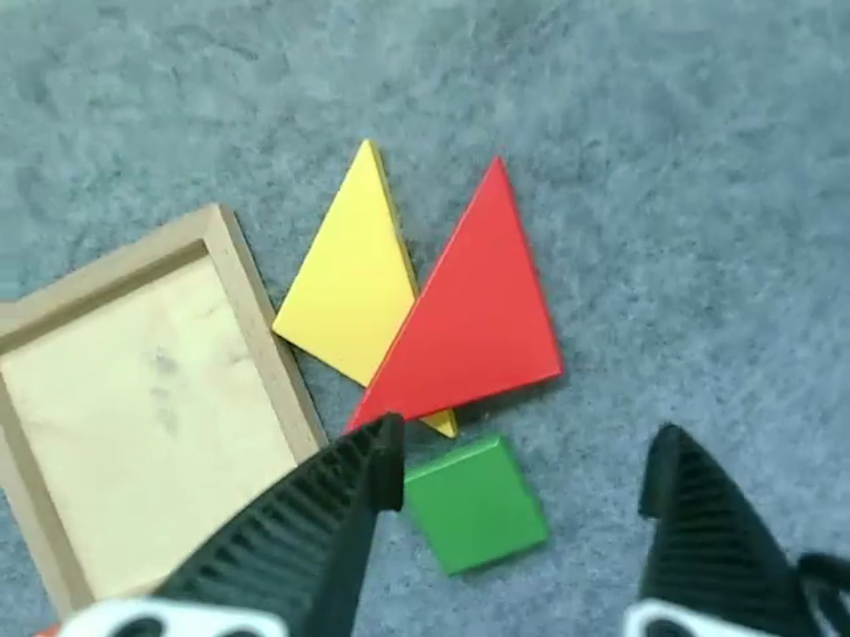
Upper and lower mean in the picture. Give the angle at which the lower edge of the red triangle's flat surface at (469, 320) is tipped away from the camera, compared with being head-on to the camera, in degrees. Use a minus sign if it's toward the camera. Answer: -1
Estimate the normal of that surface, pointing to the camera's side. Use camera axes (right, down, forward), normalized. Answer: [-0.12, -0.03, -0.99]
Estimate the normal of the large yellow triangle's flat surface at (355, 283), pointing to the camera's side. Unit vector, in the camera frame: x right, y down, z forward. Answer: [-0.24, 0.04, -0.97]
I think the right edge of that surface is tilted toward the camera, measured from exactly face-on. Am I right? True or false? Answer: true
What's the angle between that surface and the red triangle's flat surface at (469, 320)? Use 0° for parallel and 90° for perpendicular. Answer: 8 degrees
